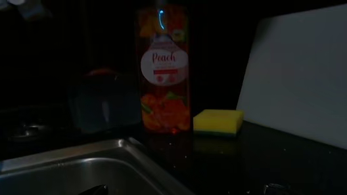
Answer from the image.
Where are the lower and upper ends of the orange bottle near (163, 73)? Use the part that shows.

(168, 134) and (157, 5)

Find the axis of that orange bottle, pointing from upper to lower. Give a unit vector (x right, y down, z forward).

(0.08, 0.98, 0.17)

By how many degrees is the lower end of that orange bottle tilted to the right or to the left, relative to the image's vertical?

right by 5 deg

